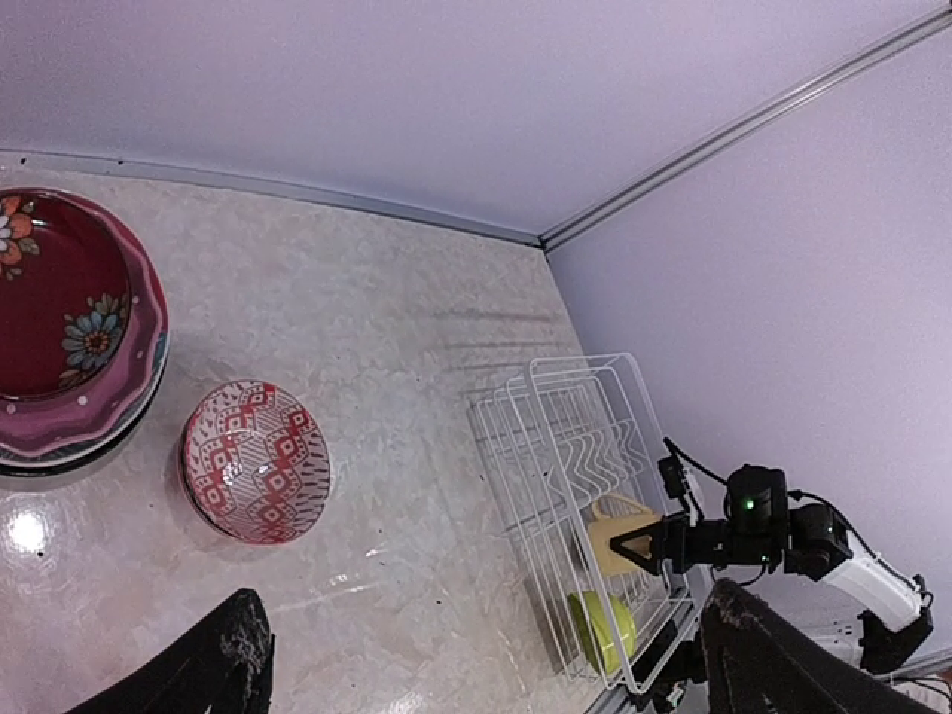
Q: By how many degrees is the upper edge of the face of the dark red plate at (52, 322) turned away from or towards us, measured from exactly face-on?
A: 28 degrees away
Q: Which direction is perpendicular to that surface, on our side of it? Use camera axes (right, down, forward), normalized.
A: x=0.68, y=-0.42, z=-0.60
